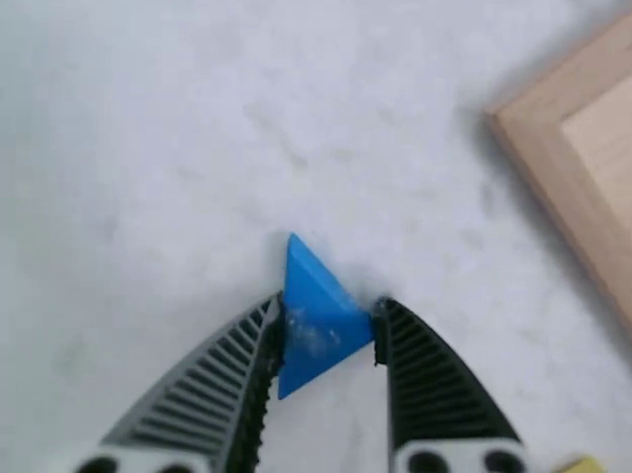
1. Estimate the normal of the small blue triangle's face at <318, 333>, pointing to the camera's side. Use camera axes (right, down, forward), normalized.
(-0.09, 0.28, -0.96)
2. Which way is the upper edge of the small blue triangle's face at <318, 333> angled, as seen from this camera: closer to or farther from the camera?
Closer.
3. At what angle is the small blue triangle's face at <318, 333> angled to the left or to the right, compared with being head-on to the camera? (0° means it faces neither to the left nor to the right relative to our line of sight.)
5° left.
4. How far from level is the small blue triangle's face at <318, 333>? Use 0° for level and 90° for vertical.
6°.
